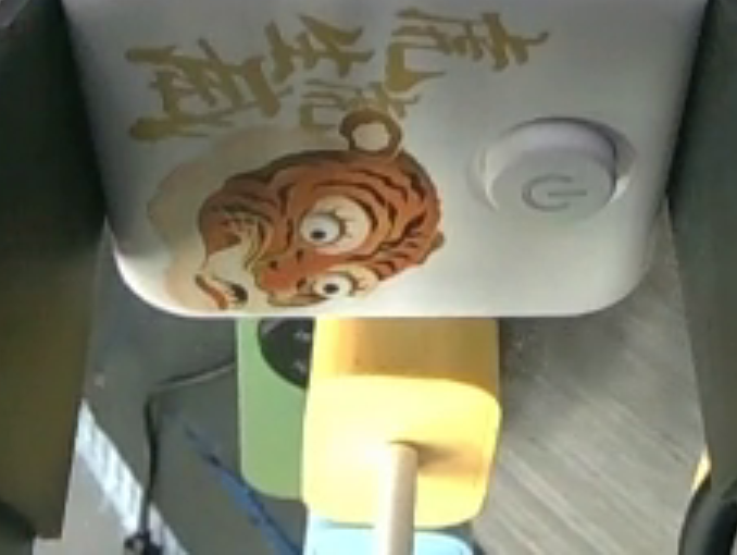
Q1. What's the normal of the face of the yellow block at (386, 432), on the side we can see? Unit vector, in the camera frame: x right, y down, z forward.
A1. [-0.02, 0.71, -0.70]

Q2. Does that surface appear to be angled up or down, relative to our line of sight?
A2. down

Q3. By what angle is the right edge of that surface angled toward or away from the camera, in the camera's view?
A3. 0°

